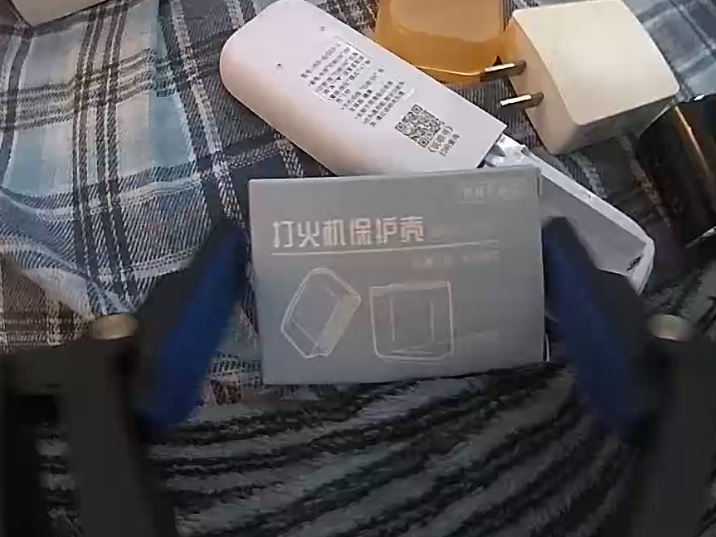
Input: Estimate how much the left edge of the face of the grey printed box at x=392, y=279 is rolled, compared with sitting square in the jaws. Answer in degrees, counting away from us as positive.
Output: 0
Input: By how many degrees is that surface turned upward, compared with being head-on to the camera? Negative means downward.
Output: -6
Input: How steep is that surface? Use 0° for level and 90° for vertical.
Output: 19°
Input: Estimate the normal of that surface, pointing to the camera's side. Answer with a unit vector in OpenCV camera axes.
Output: [-0.06, 0.08, -1.00]
